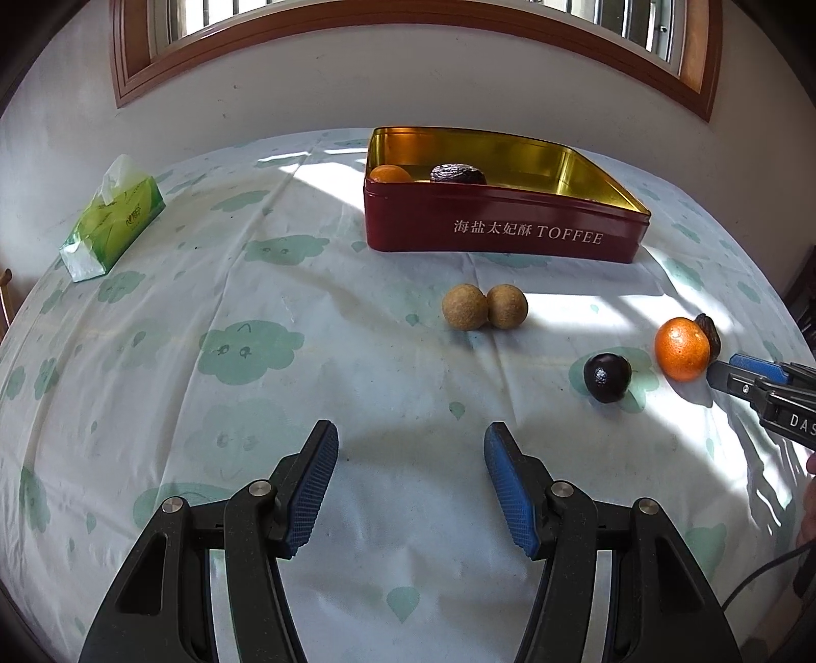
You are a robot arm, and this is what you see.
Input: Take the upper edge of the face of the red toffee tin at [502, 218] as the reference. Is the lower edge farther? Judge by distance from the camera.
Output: Yes.
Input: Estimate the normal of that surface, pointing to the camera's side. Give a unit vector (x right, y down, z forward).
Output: (0.05, 0.74, -0.67)
